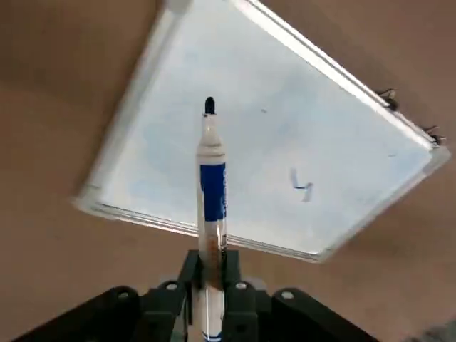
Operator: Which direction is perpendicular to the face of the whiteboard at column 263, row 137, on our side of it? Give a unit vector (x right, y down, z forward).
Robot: [0.20, 0.62, -0.76]
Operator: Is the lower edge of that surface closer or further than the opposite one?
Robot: further
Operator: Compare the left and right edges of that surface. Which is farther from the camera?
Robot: right
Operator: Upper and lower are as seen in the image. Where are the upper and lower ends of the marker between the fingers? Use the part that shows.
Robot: column 209, row 97 and column 214, row 341
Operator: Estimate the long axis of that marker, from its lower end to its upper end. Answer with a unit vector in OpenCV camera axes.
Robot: [0.00, -0.98, -0.22]
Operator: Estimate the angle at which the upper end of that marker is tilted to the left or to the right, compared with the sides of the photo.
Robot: left by 1 deg
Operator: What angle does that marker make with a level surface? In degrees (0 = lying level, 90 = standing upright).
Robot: 26 deg
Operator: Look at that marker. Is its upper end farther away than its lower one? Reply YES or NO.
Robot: NO
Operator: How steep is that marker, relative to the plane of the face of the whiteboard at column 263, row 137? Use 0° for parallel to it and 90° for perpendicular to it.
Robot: 26 deg
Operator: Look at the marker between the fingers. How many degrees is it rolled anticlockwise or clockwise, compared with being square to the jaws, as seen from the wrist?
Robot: 0 deg
